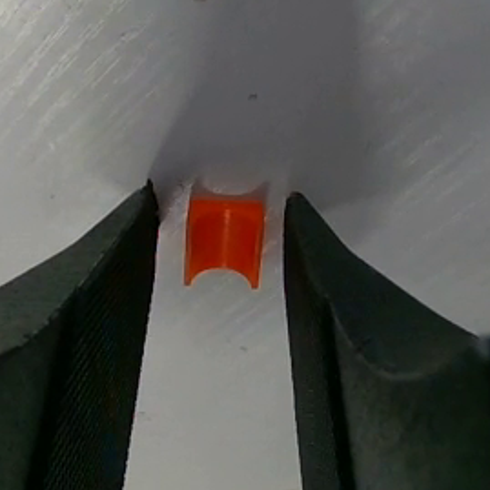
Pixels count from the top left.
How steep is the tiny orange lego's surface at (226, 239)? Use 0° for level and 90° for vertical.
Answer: 16 deg
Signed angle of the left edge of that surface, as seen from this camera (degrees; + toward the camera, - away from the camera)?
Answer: 7
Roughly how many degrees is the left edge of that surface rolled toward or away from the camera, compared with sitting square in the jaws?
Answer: toward the camera by 8 deg
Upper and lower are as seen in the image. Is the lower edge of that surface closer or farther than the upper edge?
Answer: farther
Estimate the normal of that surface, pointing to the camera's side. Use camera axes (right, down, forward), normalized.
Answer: x=0.14, y=0.39, z=-0.91
